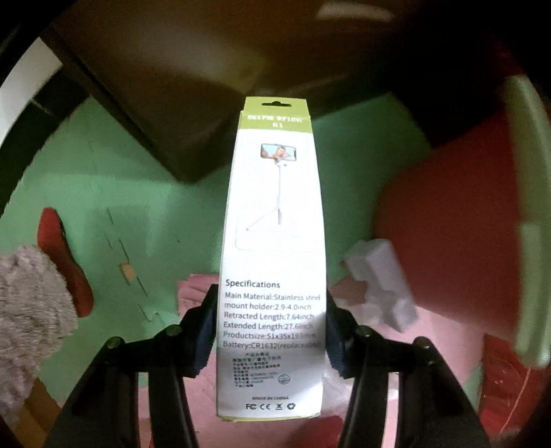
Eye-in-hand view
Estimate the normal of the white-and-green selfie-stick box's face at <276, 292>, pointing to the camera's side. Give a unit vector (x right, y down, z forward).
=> x=0.09, y=-0.41, z=-0.91
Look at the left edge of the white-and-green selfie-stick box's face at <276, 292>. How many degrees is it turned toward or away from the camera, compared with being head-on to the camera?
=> toward the camera by 5 degrees
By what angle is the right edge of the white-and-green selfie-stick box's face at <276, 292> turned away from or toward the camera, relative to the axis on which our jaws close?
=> away from the camera by 3 degrees
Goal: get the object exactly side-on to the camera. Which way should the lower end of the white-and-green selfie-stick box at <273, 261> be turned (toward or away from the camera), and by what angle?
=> turn it away from the camera by 27 degrees
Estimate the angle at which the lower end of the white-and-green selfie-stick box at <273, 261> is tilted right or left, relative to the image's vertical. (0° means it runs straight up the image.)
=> left by 1 degree
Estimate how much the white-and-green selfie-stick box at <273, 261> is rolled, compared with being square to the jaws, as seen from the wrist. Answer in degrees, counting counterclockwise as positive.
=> -2
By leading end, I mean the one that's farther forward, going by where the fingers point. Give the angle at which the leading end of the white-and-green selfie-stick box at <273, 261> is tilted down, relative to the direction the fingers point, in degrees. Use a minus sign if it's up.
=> -54
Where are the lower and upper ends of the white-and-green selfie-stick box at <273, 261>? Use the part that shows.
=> <269, 423> and <276, 97>
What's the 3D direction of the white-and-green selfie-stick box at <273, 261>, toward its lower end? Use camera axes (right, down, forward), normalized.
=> x=-0.01, y=0.92, z=-0.40
